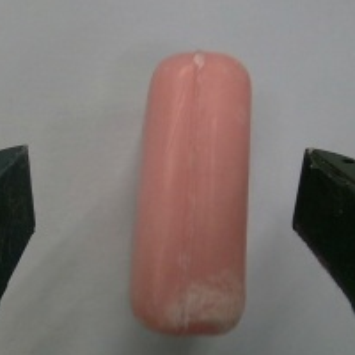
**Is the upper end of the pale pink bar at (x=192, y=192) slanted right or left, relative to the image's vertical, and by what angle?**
3° right.

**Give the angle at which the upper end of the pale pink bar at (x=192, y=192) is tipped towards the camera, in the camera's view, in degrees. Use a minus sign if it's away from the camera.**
-13

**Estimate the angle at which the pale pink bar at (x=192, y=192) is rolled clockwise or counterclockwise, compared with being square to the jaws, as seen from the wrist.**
5° clockwise.

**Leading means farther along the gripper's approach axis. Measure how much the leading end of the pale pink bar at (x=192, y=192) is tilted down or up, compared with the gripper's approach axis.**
60° up.

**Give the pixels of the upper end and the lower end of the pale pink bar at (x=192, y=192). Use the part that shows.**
(x=199, y=52) and (x=186, y=335)

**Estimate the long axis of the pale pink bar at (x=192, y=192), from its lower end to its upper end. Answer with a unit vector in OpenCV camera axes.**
x=0.05, y=-0.97, z=0.24

